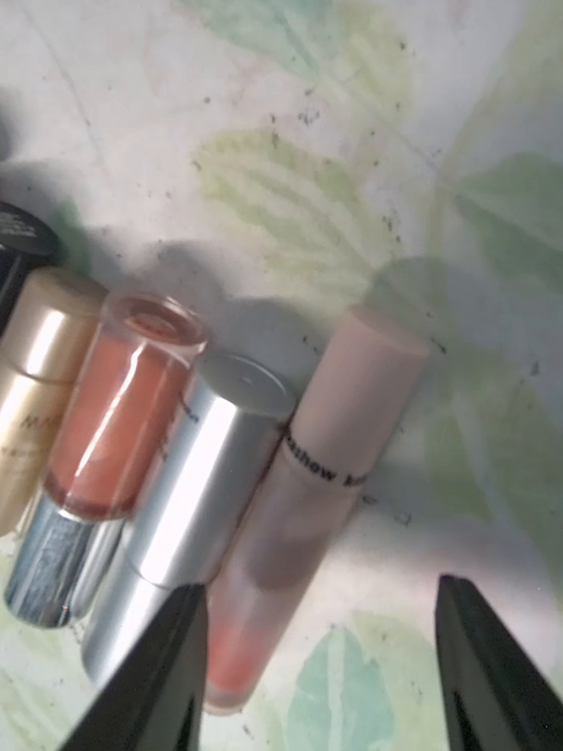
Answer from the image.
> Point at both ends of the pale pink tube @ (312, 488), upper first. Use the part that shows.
(404, 309) and (200, 706)
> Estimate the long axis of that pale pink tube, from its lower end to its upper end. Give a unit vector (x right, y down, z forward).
(0.43, -0.84, -0.32)
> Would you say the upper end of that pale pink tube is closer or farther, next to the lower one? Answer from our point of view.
Closer
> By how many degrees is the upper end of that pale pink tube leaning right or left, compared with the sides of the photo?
Right by 27°
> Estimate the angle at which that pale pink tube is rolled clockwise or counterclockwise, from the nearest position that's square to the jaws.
Clockwise by 27°
